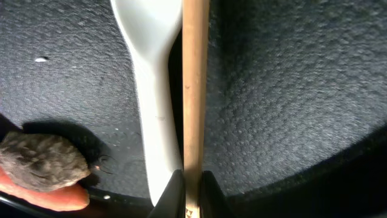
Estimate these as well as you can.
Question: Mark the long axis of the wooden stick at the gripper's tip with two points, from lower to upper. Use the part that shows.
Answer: 192,217 and 195,0

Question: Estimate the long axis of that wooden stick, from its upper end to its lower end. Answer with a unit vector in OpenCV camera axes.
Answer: [-0.01, 0.92, 0.38]

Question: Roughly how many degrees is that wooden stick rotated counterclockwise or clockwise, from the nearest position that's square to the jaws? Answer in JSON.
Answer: {"direction": "none", "degrees": 0}

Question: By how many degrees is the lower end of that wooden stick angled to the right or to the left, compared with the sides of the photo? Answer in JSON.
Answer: {"direction": "left", "degrees": 1}

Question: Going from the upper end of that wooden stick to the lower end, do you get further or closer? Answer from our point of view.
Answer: further

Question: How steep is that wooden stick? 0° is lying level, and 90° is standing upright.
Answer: 10 degrees

